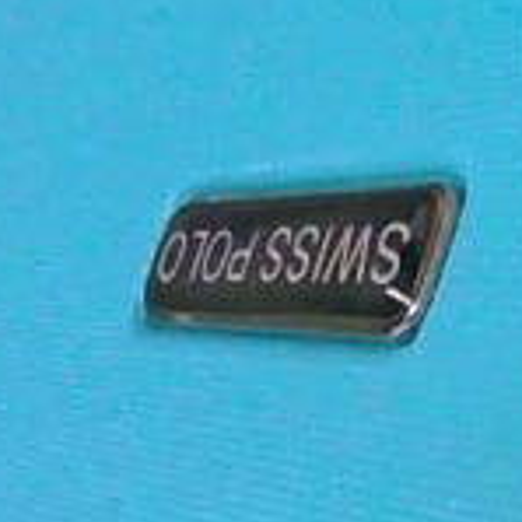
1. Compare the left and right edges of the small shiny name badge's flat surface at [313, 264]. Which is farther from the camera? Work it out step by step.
Normal (right, down, forward): [-0.82, -0.38, -0.43]
Result: left
